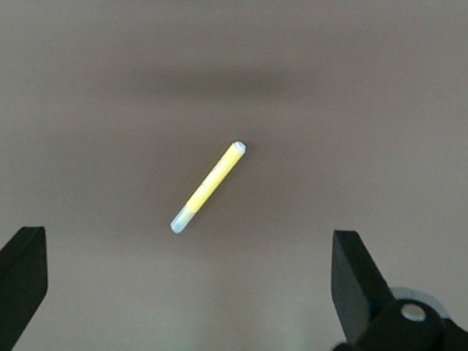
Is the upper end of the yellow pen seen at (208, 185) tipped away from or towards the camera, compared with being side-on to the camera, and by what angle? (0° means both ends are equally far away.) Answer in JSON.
{"direction": "towards", "degrees": 30}
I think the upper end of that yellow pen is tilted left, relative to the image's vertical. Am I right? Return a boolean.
False
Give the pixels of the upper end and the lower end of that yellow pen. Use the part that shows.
(242, 142) and (173, 231)
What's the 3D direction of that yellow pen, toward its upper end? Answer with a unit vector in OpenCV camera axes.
x=0.56, y=-0.69, z=-0.46
